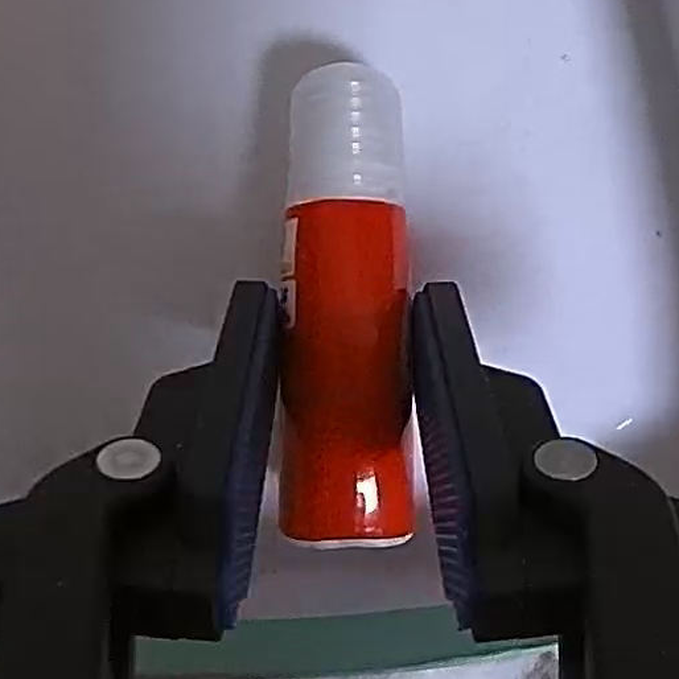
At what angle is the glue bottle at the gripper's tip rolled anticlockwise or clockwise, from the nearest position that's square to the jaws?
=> 2 degrees anticlockwise
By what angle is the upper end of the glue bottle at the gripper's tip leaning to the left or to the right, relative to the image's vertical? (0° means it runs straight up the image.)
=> 2 degrees left
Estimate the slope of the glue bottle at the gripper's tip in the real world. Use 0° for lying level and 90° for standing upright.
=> 8 degrees
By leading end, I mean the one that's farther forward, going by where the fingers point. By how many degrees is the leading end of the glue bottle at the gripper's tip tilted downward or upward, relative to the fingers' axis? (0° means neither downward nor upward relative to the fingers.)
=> 54 degrees up
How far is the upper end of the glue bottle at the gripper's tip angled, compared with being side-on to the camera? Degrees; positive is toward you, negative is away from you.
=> -7
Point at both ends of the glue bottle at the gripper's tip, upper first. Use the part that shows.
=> [339, 62] and [353, 547]
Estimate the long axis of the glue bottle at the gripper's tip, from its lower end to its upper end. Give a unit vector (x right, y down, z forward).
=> (-0.03, -1.00, 0.07)
